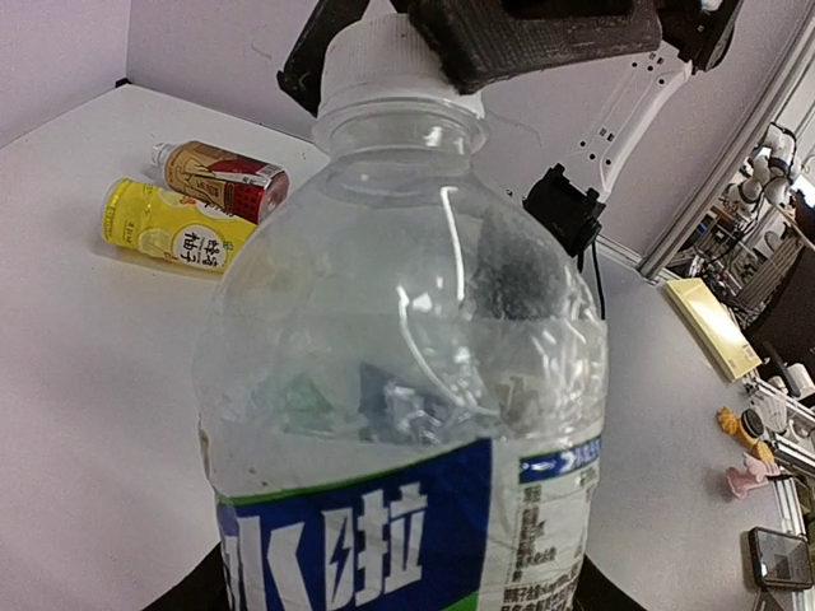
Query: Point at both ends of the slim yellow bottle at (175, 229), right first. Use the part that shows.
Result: (248, 250) and (102, 208)
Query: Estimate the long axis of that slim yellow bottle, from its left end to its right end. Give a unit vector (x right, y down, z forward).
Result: x=0.91, y=0.27, z=0.32
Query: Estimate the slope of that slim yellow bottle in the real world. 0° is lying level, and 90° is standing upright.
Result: 7 deg.
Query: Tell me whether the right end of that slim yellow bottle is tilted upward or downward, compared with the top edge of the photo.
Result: Down.
